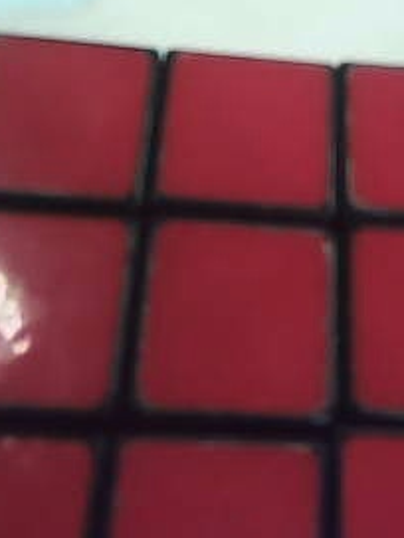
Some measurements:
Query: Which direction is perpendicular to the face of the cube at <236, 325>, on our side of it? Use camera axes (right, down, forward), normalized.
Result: (0.06, -0.28, -0.96)
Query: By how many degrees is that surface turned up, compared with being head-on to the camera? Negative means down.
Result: 13
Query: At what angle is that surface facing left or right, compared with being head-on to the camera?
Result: 6° right
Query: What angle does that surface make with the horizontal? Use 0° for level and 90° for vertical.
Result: 32°
